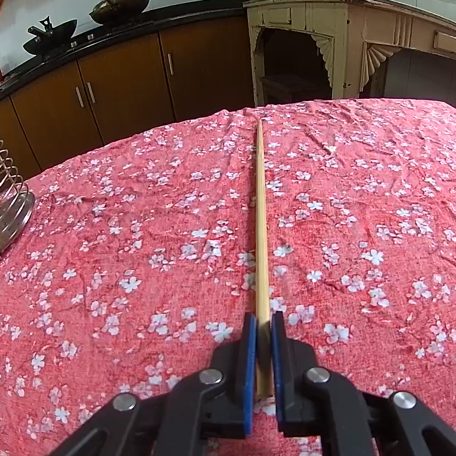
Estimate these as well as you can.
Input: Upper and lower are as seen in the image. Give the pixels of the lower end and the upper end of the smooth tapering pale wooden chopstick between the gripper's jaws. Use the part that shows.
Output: <264, 397> and <259, 119>
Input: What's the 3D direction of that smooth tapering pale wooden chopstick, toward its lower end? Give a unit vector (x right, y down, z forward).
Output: x=-0.07, y=0.69, z=-0.72
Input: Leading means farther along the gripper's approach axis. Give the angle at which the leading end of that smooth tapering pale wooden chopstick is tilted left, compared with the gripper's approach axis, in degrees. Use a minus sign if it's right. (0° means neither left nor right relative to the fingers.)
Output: 1
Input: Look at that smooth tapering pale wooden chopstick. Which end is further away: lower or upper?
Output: the upper end
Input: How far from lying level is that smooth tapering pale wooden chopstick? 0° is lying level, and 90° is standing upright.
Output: 1°
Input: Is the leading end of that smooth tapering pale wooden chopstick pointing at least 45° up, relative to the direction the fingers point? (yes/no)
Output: no
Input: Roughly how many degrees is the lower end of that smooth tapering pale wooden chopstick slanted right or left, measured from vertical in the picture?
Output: right by 1°
